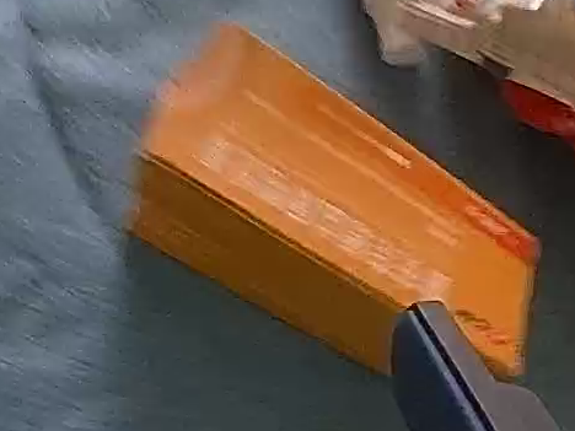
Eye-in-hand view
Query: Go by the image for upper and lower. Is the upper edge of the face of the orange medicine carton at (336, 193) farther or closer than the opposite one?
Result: Farther.
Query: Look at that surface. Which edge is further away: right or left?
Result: The right edge.
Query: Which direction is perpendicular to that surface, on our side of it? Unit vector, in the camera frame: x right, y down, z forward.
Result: x=0.46, y=-0.43, z=-0.78
